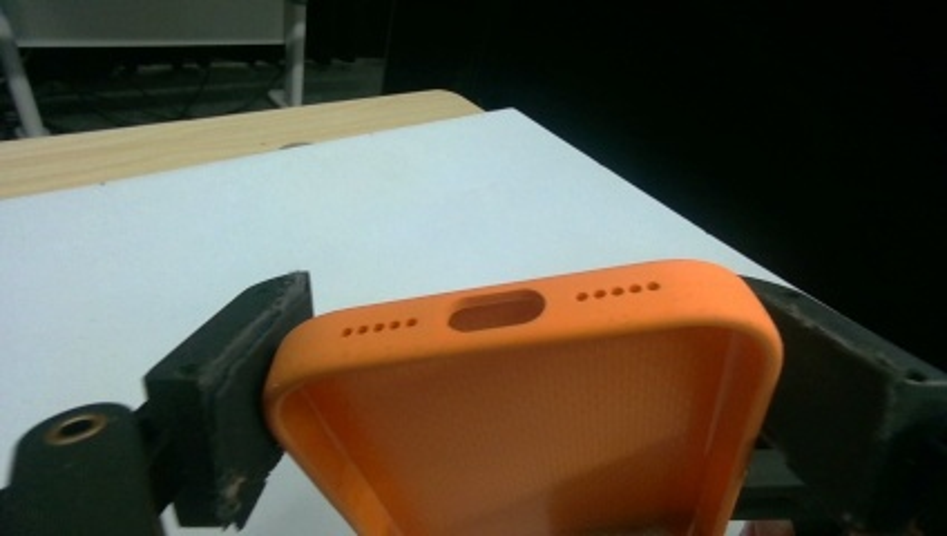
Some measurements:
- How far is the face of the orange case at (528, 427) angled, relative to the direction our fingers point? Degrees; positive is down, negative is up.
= 22
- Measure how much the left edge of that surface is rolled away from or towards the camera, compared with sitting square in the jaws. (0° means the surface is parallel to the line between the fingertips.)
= 0 degrees.
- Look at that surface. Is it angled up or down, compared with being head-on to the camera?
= Down.
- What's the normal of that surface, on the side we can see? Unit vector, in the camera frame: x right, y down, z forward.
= (0.00, 0.64, -0.77)
